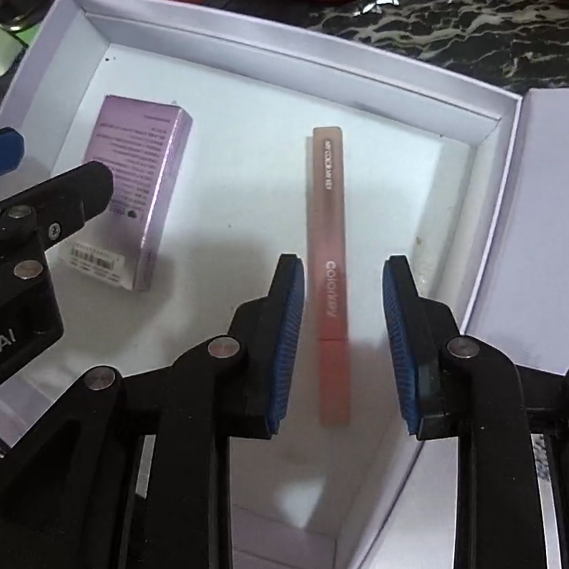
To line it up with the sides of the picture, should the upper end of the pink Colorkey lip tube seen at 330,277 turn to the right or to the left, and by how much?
turn it 2° to the right
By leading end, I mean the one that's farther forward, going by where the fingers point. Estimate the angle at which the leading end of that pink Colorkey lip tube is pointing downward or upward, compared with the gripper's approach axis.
59° upward
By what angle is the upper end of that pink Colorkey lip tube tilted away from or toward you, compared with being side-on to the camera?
1° toward me
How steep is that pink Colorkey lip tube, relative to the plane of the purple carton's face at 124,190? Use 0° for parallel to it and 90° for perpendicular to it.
1°
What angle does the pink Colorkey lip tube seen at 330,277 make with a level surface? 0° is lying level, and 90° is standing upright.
1°
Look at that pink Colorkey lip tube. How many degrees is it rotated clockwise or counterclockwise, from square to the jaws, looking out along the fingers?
3° counterclockwise
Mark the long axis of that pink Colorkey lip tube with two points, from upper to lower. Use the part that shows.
325,127 and 336,426
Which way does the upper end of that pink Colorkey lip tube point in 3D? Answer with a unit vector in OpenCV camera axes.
[-0.02, -1.00, -0.03]
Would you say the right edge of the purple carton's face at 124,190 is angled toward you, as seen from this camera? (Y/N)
Y
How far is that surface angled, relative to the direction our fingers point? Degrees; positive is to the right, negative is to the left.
-3
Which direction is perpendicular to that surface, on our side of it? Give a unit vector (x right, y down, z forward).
[-0.18, 0.04, -0.98]
